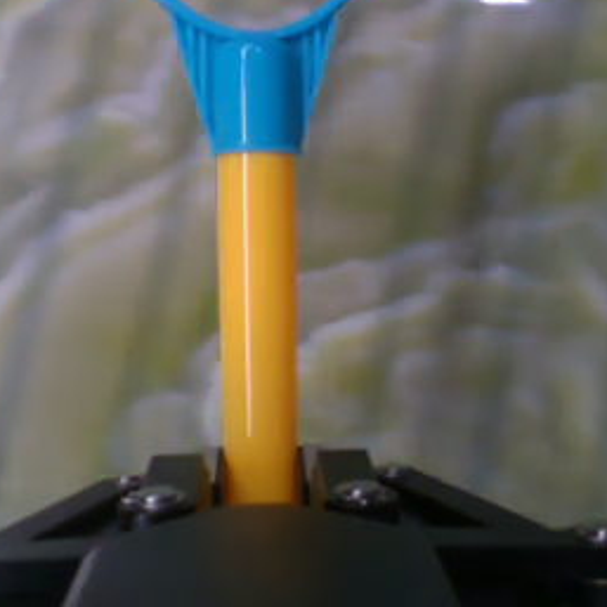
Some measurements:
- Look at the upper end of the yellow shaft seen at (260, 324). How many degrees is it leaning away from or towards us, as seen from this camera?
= 2° towards us
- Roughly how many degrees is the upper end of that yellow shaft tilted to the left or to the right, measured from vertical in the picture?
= 1° to the left
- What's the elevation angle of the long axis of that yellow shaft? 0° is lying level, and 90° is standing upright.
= 0°
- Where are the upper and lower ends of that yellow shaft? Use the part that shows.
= (257, 153) and (263, 503)
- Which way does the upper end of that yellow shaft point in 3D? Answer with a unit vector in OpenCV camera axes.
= [-0.02, -1.00, -0.02]
